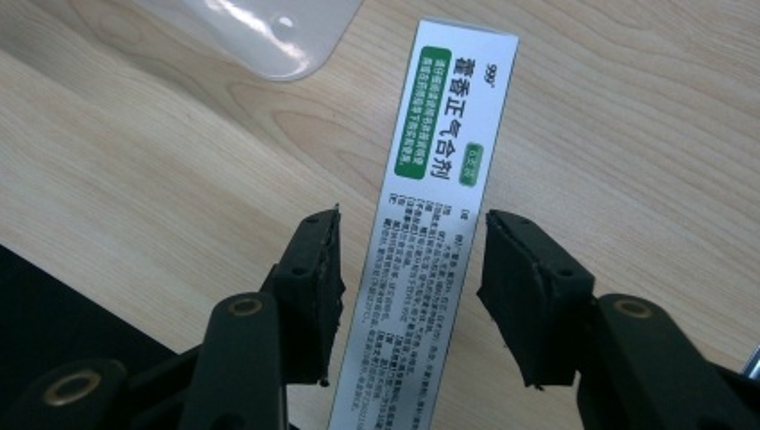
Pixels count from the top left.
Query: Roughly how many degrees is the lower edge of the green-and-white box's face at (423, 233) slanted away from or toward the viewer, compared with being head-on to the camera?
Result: 5 degrees away from the viewer
